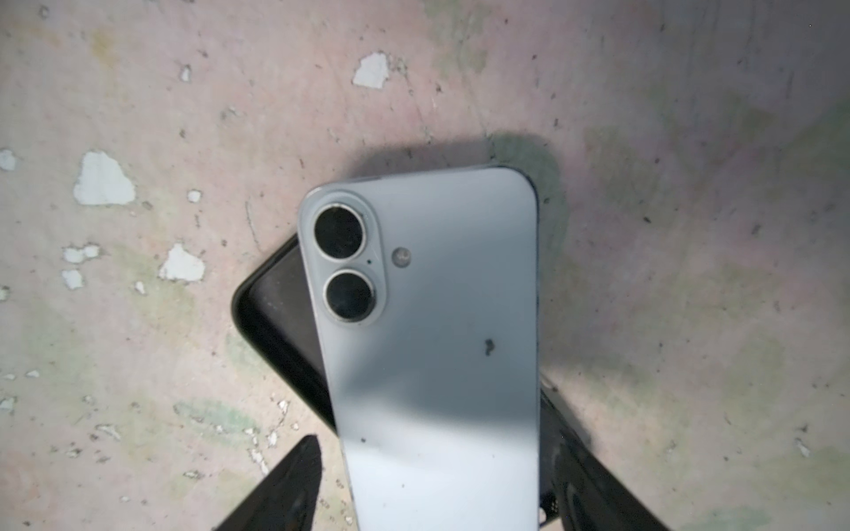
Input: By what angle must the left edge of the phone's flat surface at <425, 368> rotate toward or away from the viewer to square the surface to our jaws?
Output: Turn it 1° toward the viewer.
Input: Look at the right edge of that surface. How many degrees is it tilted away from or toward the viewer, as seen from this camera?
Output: 2° toward.
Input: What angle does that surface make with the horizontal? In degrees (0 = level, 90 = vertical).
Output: 1°.
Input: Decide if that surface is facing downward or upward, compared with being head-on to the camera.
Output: Down.
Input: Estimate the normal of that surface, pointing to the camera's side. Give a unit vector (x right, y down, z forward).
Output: [-0.03, 0.22, -0.98]
